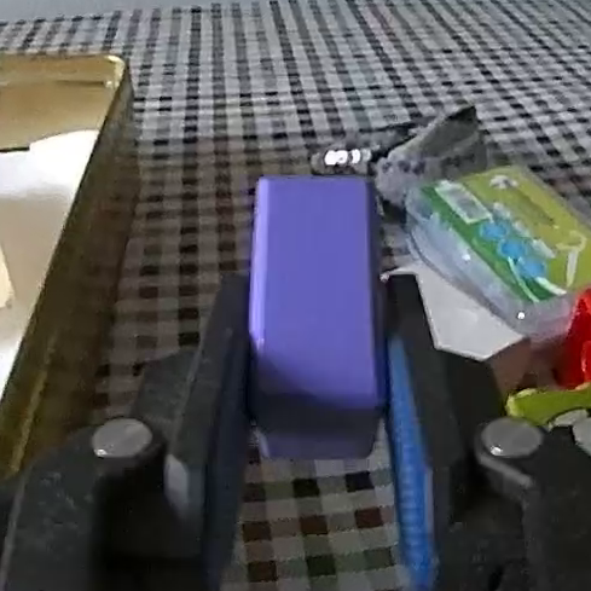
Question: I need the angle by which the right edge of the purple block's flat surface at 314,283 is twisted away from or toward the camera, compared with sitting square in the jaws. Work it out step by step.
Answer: Normal (right, down, forward): (-0.06, -0.37, -0.93)
Line between the fingertips: (1.00, 0.01, -0.01)
Result: Toward the camera by 3°

